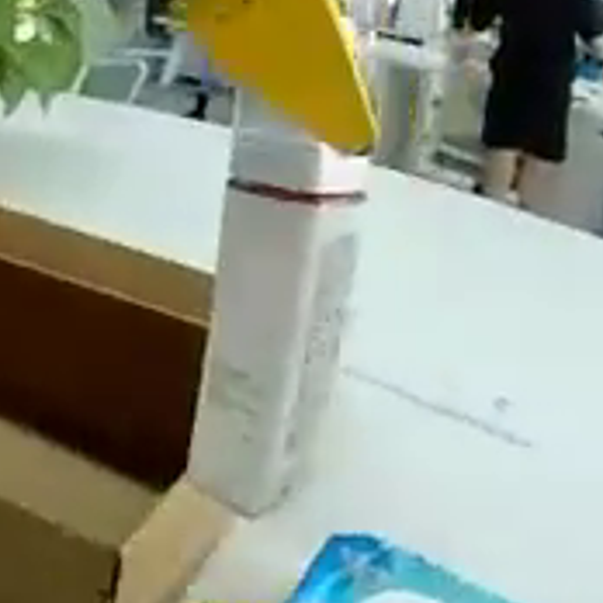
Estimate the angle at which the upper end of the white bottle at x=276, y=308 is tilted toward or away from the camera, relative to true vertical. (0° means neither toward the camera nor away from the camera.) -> away from the camera by 8 degrees
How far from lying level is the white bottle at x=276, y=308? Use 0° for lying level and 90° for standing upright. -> 82 degrees
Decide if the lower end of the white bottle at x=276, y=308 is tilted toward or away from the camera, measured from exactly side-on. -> away from the camera
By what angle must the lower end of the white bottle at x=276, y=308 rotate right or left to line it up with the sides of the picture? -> turn it right by 8 degrees
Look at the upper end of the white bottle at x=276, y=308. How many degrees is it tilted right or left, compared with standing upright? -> left by 3 degrees
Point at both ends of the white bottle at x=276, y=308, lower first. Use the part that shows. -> x=239, y=513 and x=297, y=100
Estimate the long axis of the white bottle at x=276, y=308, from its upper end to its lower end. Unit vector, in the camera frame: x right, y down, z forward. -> (-0.14, 0.95, 0.28)
